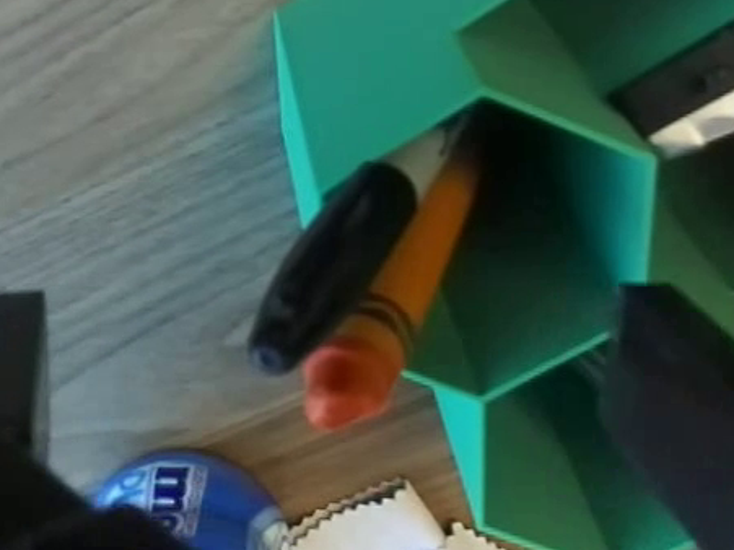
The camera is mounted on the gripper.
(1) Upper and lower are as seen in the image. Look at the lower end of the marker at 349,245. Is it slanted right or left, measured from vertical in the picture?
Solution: left
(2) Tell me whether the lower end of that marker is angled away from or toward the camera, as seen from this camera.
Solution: toward the camera
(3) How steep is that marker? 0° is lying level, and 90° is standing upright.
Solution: 60 deg
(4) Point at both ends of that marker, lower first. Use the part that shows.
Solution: 257,367 and 443,120
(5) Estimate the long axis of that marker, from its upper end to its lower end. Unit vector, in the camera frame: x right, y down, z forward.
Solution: x=-0.39, y=0.55, z=-0.74
